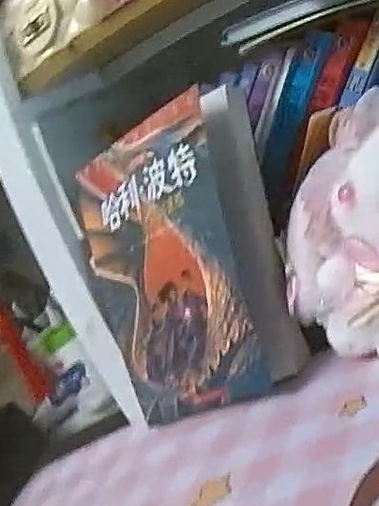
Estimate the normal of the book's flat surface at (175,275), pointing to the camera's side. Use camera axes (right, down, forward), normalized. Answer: [-0.71, 0.20, -0.68]
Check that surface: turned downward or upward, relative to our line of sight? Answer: down
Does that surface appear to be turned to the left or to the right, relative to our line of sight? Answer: left
